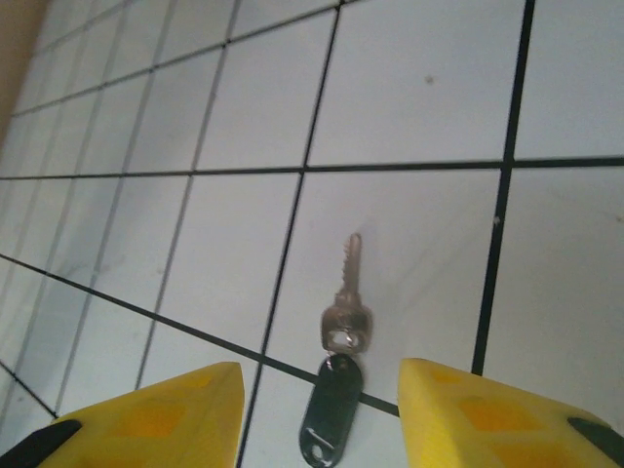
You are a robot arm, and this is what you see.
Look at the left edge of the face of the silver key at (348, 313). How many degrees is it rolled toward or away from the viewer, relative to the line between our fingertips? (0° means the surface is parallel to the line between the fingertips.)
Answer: 37° away
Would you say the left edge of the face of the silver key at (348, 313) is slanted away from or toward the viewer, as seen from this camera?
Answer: away
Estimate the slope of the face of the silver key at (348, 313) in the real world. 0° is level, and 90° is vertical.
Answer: 4°
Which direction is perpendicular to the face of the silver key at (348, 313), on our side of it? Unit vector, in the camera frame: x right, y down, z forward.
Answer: [-0.61, -0.27, -0.74]
